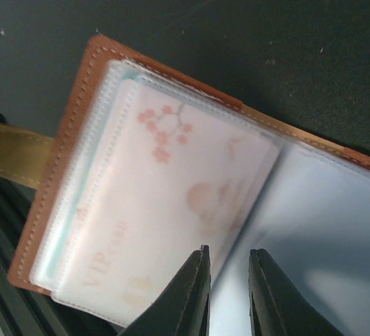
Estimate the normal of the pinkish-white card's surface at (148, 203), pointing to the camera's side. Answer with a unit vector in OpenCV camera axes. x=-0.20, y=0.13, z=-0.97
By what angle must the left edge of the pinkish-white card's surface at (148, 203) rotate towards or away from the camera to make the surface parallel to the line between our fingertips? turn it towards the camera by 3°
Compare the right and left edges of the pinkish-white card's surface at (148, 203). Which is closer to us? right
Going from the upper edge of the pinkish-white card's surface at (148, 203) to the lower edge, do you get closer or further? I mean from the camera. further
